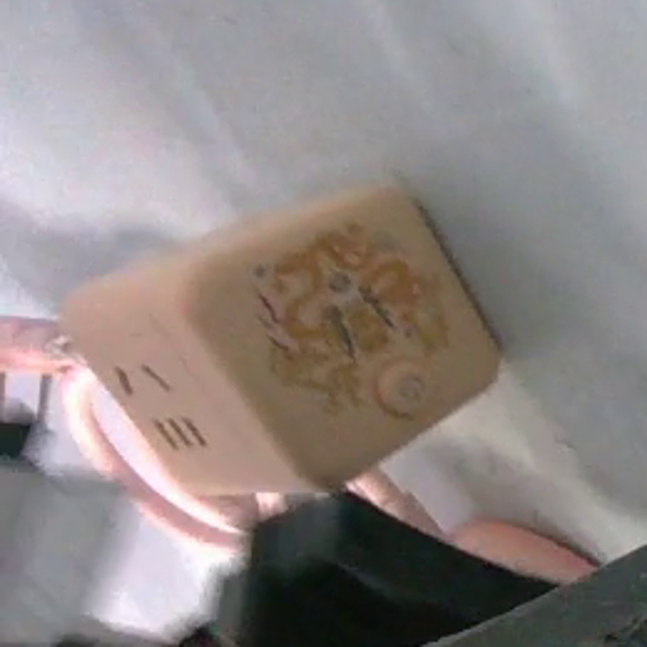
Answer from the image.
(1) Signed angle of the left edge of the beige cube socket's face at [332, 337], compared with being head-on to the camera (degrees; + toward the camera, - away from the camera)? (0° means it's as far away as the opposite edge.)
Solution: 27
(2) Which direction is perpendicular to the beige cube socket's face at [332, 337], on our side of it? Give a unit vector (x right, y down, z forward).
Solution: (0.45, -0.10, -0.89)
